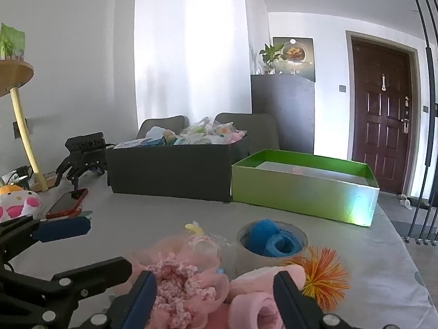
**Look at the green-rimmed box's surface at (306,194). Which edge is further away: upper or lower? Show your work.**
Normal (right, down, forward): (-0.48, 0.25, -0.84)
Result: The lower edge

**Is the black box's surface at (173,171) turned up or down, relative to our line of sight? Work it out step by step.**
Normal (right, down, forward): (-0.31, 0.23, -0.92)
Result: Down

